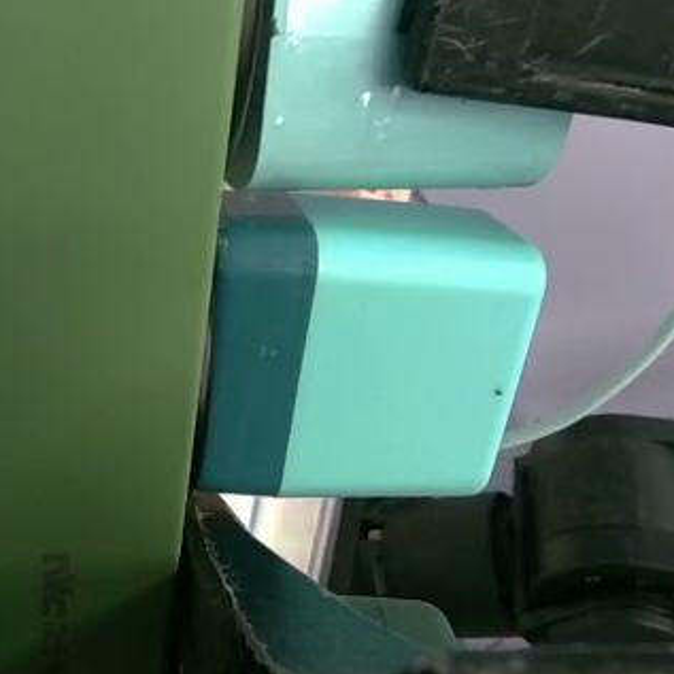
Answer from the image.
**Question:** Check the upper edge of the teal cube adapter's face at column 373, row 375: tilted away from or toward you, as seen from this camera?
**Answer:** Toward

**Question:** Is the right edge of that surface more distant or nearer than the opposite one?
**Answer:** More distant

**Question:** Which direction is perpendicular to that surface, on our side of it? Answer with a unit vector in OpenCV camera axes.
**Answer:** x=0.27, y=0.36, z=-0.89

